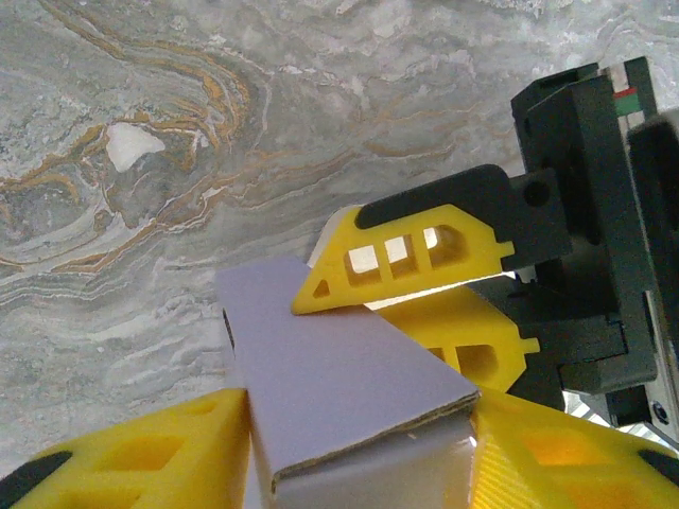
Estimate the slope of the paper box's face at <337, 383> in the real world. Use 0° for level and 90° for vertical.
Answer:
88°
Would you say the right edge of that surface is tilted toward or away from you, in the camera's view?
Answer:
toward
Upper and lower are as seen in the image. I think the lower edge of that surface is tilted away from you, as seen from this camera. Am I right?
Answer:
no
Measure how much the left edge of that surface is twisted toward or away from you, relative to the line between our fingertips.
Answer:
away by 7°
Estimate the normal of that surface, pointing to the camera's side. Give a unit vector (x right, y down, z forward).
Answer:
x=-0.12, y=-0.96, z=-0.26
